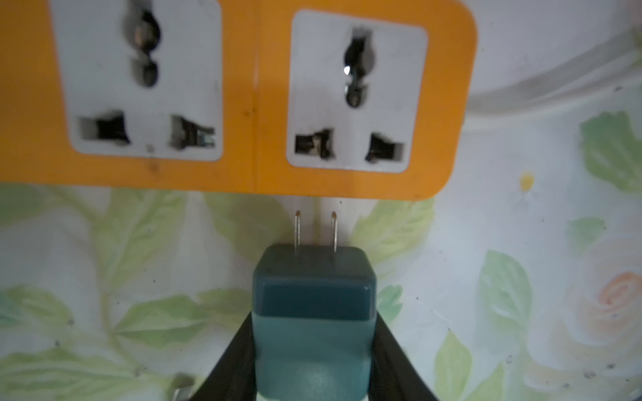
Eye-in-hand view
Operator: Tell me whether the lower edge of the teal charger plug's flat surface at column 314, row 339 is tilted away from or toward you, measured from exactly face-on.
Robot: away from me
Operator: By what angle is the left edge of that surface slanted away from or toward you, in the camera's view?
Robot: 0 deg
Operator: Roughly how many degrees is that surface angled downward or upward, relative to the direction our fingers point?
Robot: 20 deg upward
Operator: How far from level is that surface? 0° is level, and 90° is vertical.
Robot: 9 deg
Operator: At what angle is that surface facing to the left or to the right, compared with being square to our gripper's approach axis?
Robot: 0 deg
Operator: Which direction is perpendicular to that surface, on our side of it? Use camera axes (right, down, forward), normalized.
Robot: (0.02, 0.15, -0.99)
